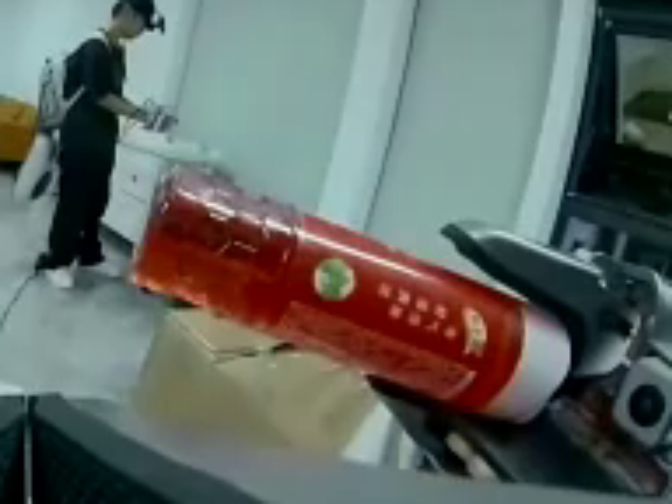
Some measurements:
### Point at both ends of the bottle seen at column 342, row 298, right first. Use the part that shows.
column 561, row 388 and column 146, row 215

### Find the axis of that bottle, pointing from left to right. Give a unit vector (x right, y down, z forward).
x=0.85, y=0.36, z=0.39

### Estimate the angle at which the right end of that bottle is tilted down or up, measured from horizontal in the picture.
Down by 23 degrees

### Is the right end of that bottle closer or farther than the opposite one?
Farther

